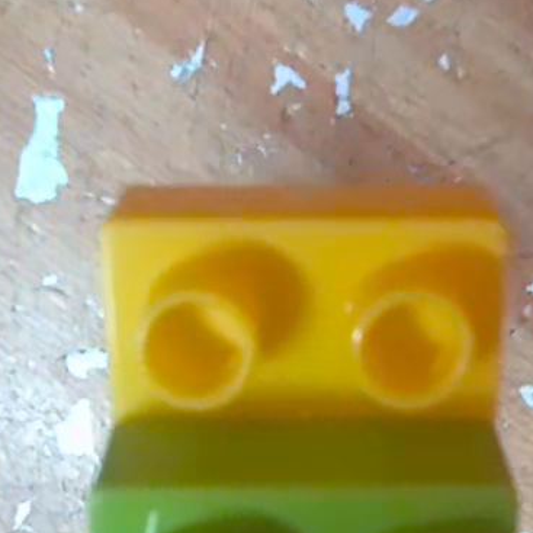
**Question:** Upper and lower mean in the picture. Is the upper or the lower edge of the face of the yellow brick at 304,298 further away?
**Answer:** lower

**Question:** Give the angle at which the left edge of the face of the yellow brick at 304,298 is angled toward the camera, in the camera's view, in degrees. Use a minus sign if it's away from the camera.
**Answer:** 0

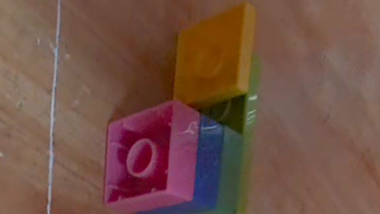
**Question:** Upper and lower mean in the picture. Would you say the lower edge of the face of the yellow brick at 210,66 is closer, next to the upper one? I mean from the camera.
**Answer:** yes

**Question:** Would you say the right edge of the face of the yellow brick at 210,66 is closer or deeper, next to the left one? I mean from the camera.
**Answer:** closer

